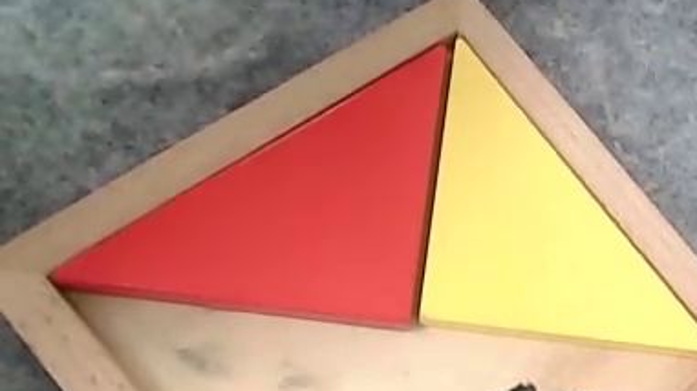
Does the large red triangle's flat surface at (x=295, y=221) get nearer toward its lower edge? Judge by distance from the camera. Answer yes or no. yes
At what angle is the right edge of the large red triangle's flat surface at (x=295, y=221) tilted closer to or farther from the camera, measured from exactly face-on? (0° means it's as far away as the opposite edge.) closer by 4 degrees
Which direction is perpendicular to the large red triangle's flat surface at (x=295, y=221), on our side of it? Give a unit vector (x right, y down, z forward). [-0.01, -0.36, -0.93]
